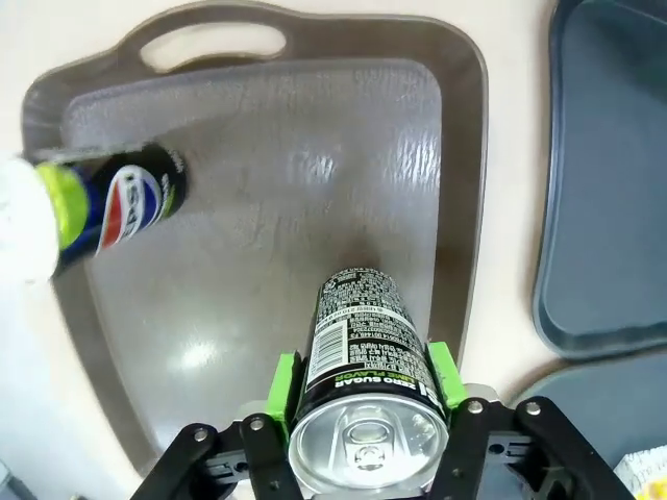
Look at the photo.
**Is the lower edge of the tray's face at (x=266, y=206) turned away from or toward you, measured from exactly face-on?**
Away from me

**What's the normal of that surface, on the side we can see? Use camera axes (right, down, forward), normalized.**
x=-0.06, y=0.36, z=-0.93

